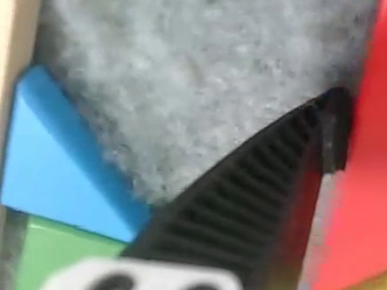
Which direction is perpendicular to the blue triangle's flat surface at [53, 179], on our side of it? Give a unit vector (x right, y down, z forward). [-0.29, 0.58, -0.76]
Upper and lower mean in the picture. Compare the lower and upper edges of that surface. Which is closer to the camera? the upper edge
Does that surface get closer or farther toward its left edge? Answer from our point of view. farther
